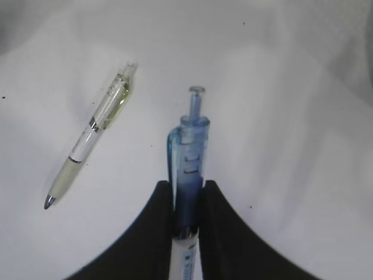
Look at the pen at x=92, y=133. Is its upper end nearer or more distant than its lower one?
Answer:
nearer
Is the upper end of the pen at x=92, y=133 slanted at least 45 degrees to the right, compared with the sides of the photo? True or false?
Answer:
false
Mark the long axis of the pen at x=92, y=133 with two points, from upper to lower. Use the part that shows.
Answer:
x=134, y=64 and x=45, y=209
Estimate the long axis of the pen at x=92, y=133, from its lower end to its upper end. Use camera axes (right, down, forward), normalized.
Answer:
[0.54, -0.83, -0.14]
